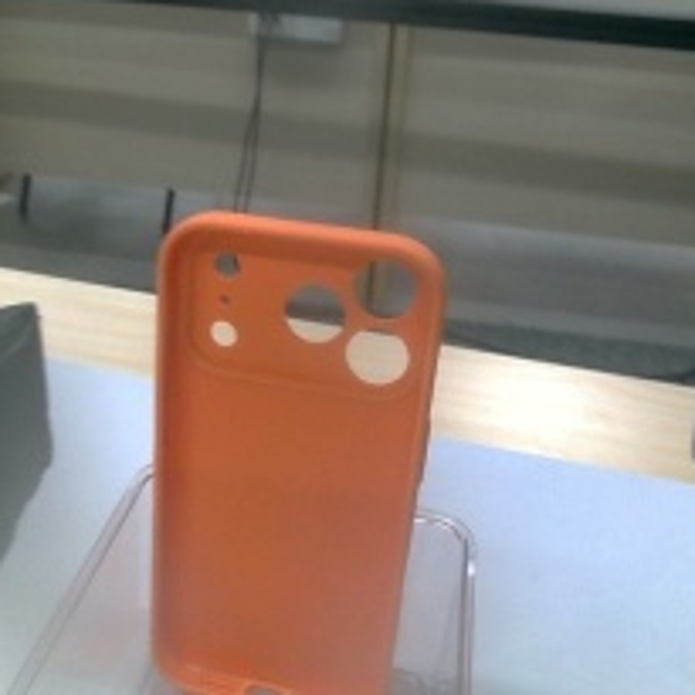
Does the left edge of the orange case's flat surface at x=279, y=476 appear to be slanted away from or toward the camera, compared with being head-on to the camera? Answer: away from the camera
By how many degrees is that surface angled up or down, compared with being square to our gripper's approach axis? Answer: up by 2°
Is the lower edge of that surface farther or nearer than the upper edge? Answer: farther
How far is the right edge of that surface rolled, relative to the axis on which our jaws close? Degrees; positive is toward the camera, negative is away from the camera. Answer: 10
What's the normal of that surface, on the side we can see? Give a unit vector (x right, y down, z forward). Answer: [-0.12, 0.34, -0.93]
